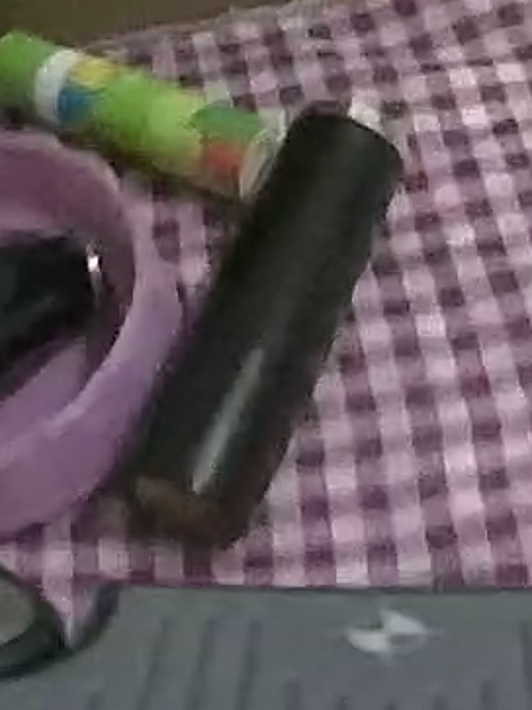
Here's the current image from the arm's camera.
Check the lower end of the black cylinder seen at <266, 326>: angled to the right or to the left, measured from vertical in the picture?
left
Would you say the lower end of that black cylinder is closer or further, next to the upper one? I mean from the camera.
closer
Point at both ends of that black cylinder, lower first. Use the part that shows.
<168, 536> and <363, 115>
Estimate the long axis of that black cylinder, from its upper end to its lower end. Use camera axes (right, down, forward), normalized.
(-0.38, 0.83, -0.40)
